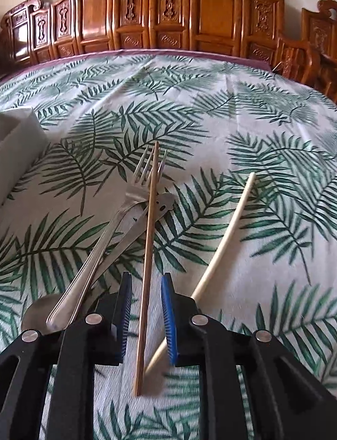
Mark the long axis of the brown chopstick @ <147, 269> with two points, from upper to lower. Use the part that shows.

<156, 141> and <137, 396>

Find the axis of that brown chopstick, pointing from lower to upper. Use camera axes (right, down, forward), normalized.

(0.02, -0.87, 0.50)

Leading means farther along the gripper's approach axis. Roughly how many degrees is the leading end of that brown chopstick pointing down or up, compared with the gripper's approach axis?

Up by 48 degrees

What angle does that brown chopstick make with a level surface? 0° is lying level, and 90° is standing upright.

1 degree

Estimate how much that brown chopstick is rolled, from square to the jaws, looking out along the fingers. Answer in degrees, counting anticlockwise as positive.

-6

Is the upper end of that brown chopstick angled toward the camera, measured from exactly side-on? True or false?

False

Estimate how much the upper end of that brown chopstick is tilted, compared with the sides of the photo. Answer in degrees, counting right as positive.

4

